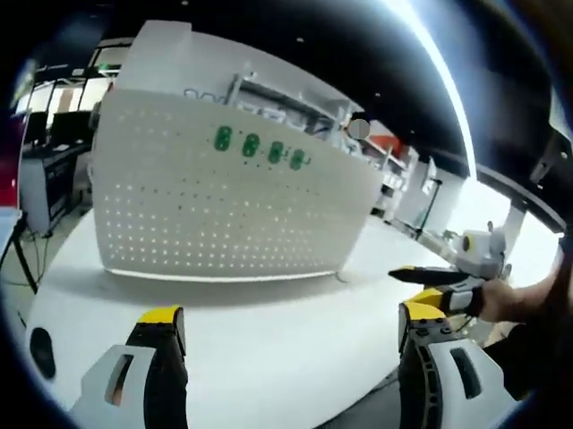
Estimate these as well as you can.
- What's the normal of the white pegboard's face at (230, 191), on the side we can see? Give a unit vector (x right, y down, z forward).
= [0.44, 0.43, -0.79]
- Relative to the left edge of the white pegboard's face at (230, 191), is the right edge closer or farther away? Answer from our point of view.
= farther away
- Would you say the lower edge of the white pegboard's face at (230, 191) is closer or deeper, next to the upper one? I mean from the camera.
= deeper
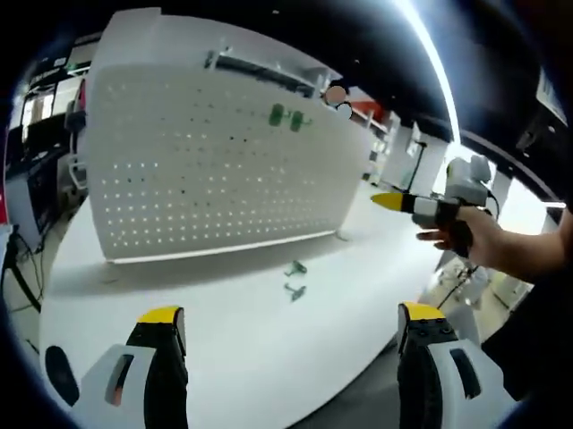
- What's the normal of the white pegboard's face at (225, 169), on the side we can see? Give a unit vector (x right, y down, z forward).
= [0.54, 0.49, -0.68]
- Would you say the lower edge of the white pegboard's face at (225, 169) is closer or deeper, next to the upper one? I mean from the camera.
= deeper
